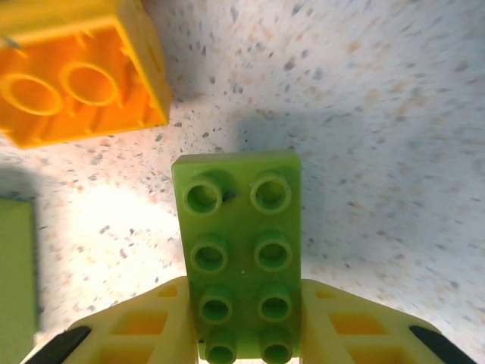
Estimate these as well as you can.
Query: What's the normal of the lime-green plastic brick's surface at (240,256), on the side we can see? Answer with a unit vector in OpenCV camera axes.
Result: [-0.02, 0.26, -0.96]
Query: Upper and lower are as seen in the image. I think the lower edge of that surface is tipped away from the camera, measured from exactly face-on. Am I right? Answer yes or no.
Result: yes
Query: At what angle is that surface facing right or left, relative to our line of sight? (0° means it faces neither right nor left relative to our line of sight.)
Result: left by 2 degrees
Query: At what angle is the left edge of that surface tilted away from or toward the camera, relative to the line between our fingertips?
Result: 0 degrees
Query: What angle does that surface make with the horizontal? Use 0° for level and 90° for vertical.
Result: 1 degree
